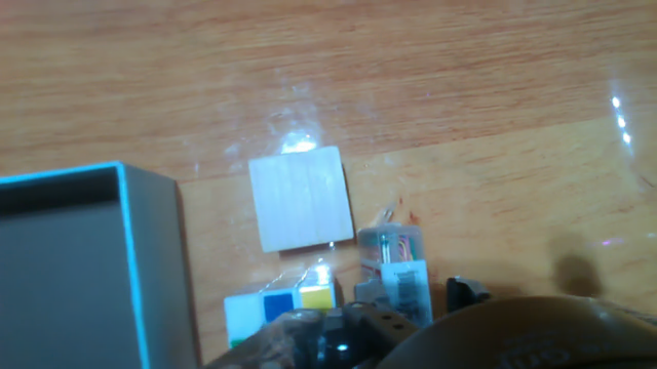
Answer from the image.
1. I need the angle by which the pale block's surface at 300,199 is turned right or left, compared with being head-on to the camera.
5 degrees left
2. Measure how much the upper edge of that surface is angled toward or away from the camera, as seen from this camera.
2 degrees away
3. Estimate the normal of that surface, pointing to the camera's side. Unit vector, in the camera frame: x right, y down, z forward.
x=-0.02, y=-0.07, z=-1.00
